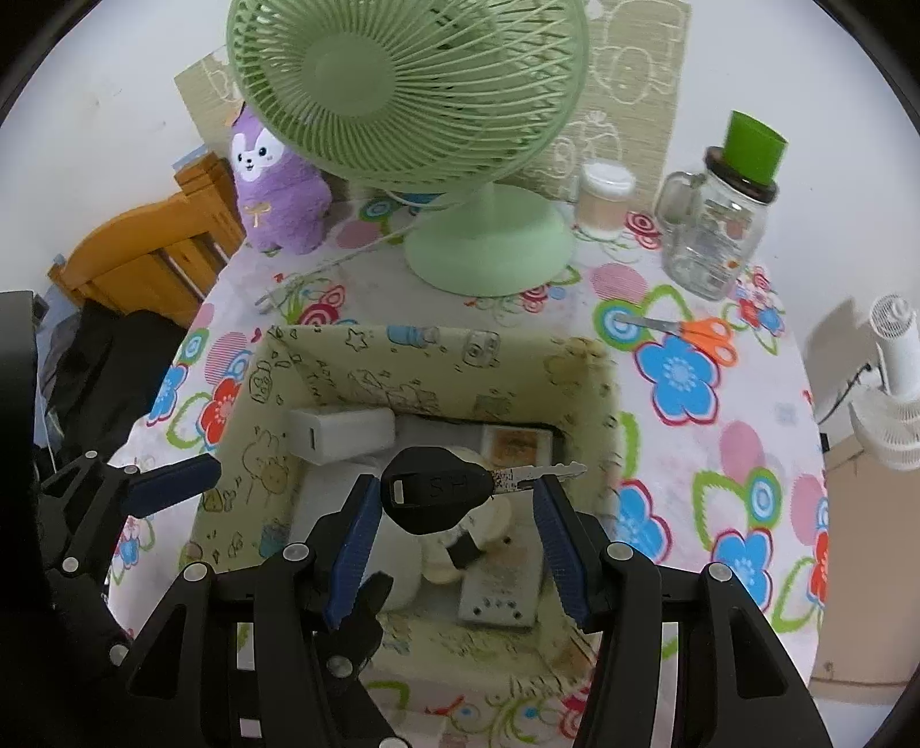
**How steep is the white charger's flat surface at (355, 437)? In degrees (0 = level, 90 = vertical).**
64 degrees

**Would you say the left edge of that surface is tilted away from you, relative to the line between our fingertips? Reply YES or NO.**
NO

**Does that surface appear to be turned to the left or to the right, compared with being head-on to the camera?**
to the right

